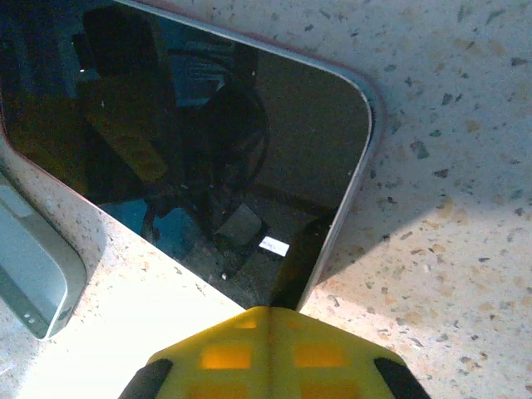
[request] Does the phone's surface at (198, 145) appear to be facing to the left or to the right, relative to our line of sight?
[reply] left
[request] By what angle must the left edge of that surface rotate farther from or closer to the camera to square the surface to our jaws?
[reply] turn it closer to the camera by 26 deg
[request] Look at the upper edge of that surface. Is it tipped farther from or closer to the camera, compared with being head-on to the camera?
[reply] closer
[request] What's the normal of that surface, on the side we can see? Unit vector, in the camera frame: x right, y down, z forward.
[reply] [-0.44, 0.25, -0.86]
